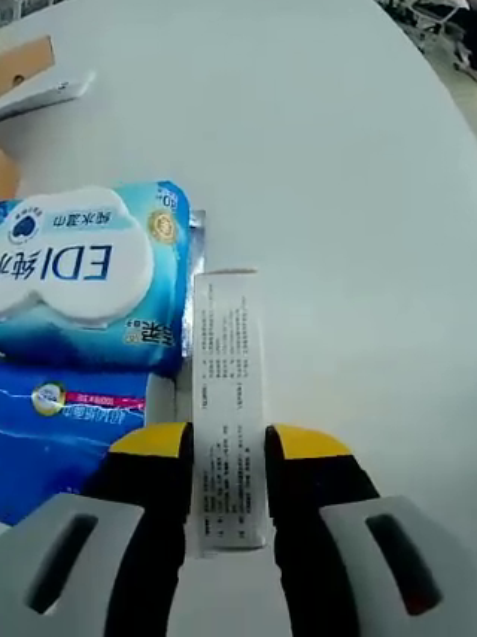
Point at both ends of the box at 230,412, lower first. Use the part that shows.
229,551 and 228,271
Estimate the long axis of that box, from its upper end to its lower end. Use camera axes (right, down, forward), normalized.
[0.03, 0.96, -0.28]
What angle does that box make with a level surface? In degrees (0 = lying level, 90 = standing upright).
2°
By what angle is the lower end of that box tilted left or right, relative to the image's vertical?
0°
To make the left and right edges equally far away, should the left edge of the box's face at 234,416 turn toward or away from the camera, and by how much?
turn it 3° away from the camera
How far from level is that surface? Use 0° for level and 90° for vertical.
5°
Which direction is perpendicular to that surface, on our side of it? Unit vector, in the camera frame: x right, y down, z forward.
[0.06, -0.28, -0.96]
